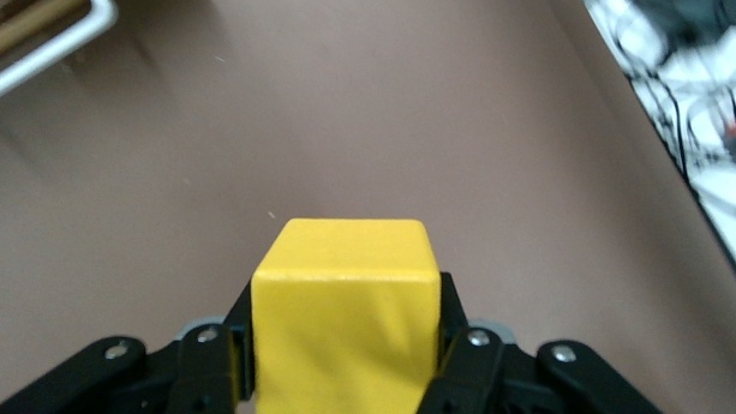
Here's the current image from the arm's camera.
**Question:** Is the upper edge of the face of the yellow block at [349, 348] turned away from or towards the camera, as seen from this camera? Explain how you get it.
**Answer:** Normal (right, down, forward): (0.01, 0.23, -0.97)
Result: Towards the camera.

